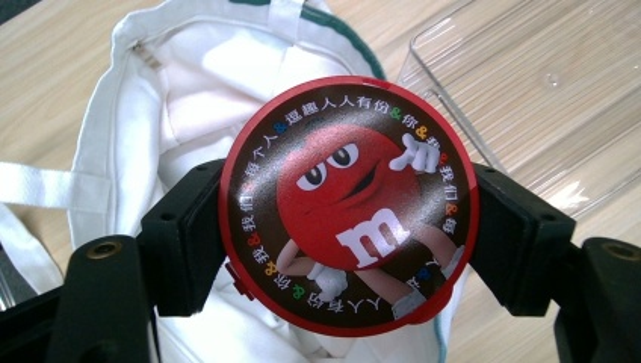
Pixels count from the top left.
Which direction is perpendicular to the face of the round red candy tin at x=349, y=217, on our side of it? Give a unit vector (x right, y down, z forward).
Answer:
(0.00, -0.02, -1.00)
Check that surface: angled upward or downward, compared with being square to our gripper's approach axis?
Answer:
up
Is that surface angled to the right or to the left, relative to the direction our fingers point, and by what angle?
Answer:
0 deg
